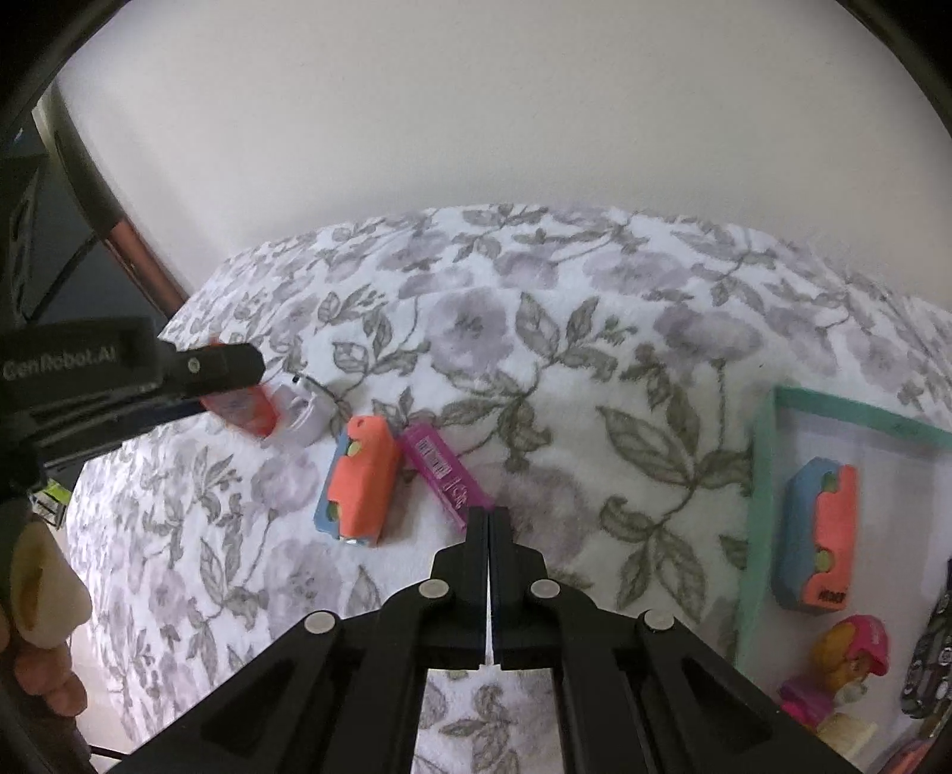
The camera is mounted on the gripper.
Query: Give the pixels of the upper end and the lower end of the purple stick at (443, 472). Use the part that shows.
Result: (407, 426) and (479, 517)
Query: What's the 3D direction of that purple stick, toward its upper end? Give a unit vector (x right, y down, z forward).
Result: x=-0.58, y=-0.54, z=0.61
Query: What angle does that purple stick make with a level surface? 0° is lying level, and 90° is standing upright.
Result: 1 degree.
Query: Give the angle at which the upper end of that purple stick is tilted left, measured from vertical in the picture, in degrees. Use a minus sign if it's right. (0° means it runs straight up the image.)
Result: 39
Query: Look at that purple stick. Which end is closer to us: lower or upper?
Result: The lower end.
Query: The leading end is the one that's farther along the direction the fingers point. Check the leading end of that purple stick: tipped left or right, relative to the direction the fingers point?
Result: Left.
